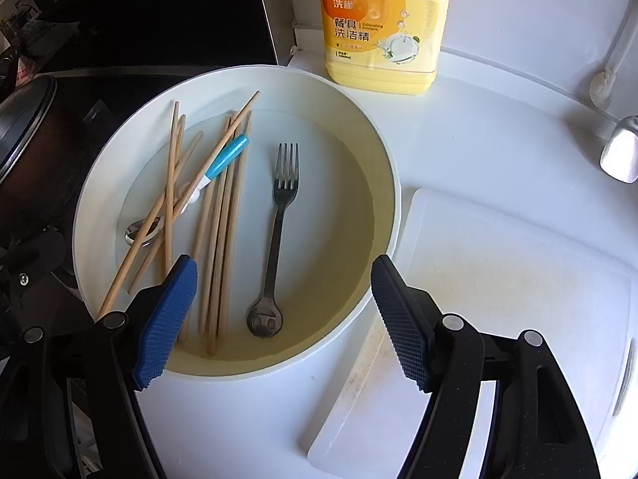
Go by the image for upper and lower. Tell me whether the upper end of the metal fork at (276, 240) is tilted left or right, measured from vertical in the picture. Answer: right
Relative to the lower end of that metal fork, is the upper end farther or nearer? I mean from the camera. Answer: farther
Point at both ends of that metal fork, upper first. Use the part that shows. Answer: (291, 142) and (260, 336)
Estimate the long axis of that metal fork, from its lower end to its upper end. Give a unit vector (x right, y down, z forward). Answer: (0.10, -0.94, 0.31)
